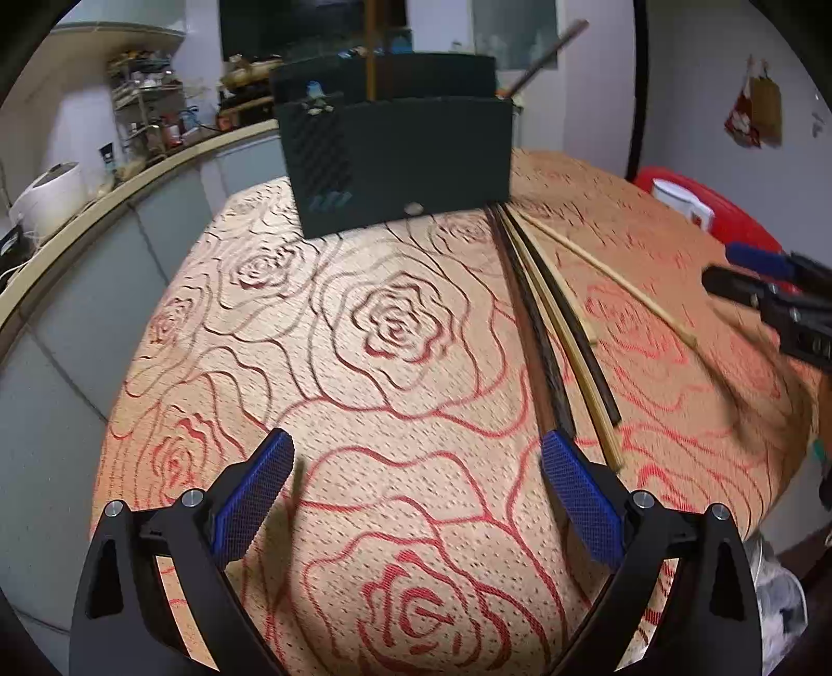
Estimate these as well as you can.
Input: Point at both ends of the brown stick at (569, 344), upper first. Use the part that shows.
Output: (503, 222) and (618, 472)
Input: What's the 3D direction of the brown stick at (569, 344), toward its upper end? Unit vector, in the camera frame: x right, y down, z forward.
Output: [-0.02, -0.70, 0.72]
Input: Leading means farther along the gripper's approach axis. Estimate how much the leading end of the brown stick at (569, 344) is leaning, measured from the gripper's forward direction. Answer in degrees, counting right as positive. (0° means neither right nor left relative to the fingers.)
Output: -1
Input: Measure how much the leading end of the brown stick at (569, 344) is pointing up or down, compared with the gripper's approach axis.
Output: up by 30°
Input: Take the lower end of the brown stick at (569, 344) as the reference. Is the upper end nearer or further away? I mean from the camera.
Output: further away
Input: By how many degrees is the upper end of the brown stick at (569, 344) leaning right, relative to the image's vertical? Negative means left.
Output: -25
